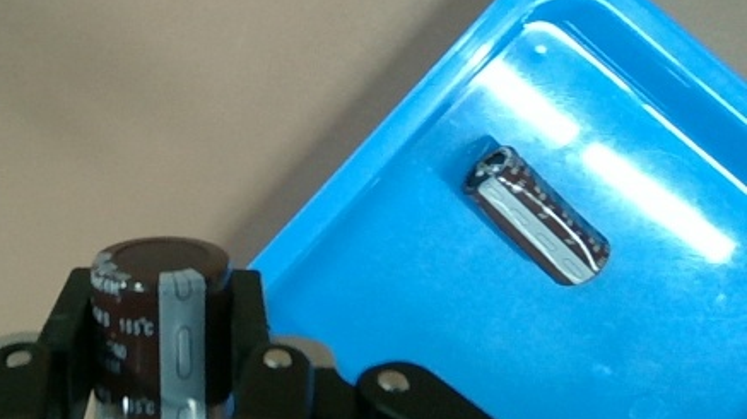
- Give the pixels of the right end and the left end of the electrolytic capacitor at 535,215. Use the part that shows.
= 596,274 and 479,160
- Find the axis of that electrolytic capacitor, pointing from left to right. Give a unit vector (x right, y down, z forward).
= (0.68, 0.67, 0.28)
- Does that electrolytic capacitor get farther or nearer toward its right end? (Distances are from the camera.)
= Farther
